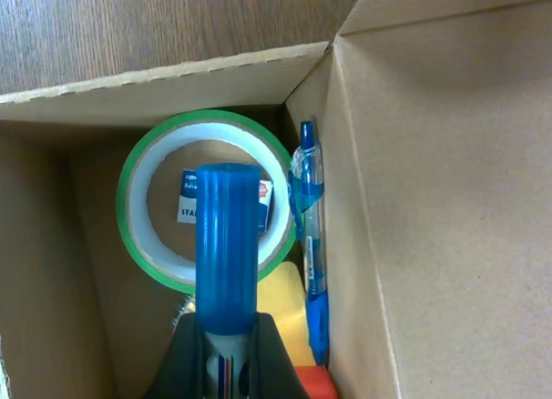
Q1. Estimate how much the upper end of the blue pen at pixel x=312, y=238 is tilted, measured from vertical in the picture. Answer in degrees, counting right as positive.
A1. -4

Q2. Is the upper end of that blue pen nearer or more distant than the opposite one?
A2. Nearer.

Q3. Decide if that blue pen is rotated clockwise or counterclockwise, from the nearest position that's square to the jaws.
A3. Counterclockwise.

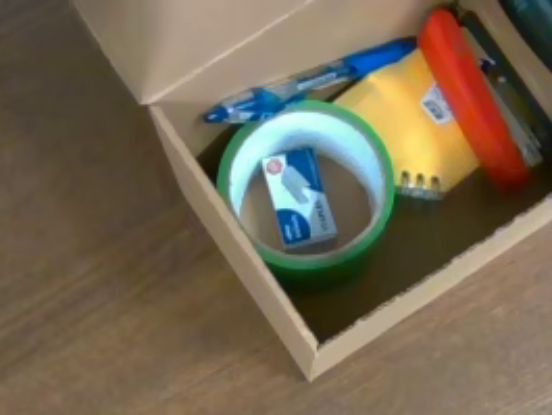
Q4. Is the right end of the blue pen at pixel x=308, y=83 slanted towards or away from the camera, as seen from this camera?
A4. Away from the camera.

